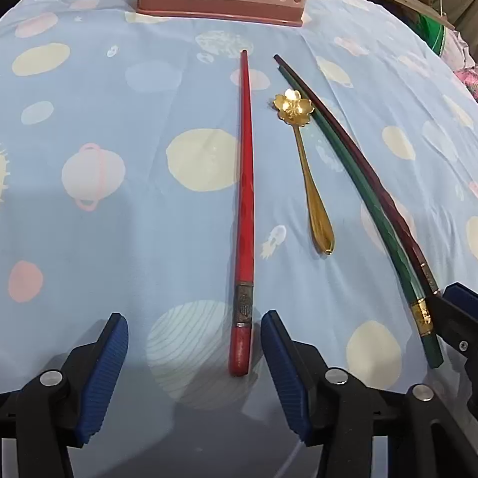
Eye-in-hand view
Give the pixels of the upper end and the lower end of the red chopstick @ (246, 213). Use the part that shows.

(243, 50) and (238, 377)

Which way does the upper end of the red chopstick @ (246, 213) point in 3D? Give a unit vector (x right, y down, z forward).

x=0.03, y=-0.88, z=0.47

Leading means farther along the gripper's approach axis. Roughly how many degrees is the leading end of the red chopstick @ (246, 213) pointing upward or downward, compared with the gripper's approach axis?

upward by 47°

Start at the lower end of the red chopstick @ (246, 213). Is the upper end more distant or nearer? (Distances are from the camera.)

more distant

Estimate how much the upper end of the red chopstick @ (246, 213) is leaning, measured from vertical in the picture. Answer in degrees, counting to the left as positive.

-1

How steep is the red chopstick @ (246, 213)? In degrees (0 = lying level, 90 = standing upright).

1°

